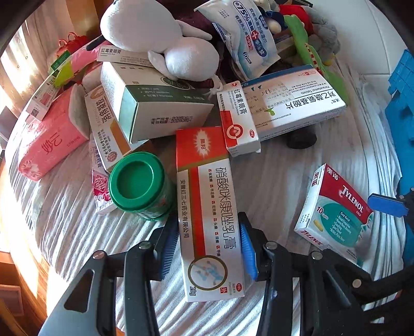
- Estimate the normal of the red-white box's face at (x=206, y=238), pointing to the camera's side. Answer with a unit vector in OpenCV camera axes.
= x=0.02, y=-0.43, z=-0.90
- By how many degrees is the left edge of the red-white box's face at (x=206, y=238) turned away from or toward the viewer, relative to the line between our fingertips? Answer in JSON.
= {"direction": "none", "degrees": 0}
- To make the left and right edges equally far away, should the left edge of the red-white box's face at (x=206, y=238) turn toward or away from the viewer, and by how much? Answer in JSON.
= {"turn": "away", "degrees": 1}
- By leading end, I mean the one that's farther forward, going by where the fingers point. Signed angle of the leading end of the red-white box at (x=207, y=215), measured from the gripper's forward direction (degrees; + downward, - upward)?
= -53
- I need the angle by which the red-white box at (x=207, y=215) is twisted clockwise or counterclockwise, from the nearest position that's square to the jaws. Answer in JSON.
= {"direction": "CCW", "degrees": 6}
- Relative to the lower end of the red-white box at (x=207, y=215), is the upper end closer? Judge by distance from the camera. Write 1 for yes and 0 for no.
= 0
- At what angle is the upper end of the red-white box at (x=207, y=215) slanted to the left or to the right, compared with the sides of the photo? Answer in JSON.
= {"direction": "left", "degrees": 5}
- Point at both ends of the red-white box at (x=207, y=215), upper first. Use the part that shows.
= (x=199, y=127) and (x=215, y=301)
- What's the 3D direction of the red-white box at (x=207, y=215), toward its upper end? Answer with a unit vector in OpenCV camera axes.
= x=-0.09, y=-0.91, z=0.41
